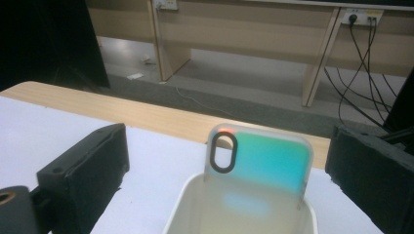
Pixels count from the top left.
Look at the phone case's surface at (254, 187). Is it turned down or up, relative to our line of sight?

down

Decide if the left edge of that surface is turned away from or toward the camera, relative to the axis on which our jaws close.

away from the camera

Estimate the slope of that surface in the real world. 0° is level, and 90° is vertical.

80 degrees

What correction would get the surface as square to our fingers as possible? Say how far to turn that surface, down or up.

turn it 8 degrees up

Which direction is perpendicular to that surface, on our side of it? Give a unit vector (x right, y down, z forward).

x=-0.27, y=0.42, z=-0.86

